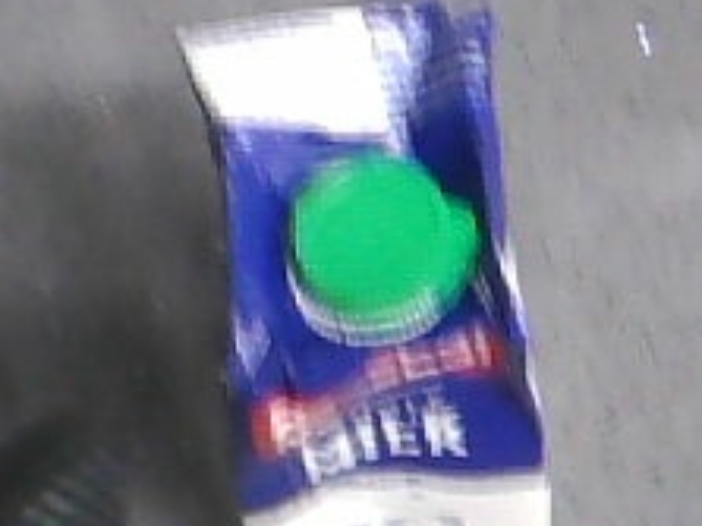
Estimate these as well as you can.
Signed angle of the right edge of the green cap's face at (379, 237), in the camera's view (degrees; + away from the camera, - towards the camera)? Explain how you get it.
Normal (right, down, forward): [-0.11, -0.35, -0.93]
Result: -6

